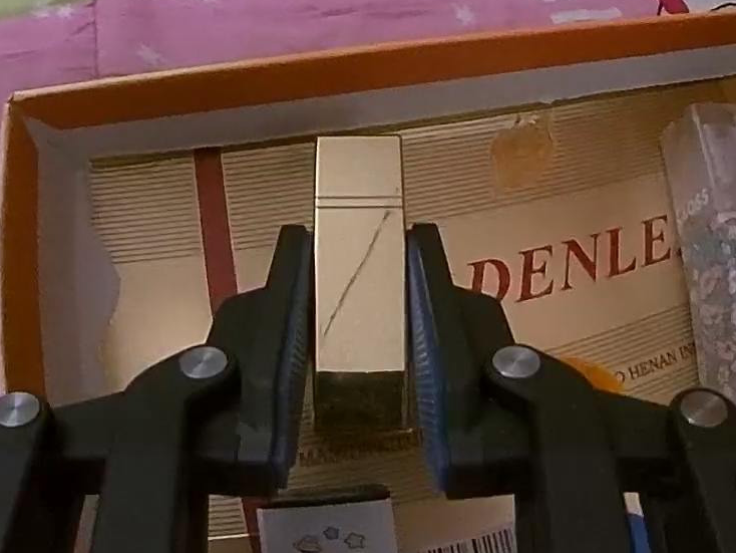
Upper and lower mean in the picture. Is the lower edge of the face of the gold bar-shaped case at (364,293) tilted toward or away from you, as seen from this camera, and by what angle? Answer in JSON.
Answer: {"direction": "toward", "degrees": 13}
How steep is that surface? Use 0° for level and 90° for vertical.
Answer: 1 degree
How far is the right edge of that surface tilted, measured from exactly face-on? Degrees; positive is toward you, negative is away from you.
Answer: -5
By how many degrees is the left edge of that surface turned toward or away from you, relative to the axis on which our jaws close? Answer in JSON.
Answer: {"direction": "toward", "degrees": 4}
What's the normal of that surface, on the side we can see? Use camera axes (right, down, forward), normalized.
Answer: (0.09, -0.26, -0.96)
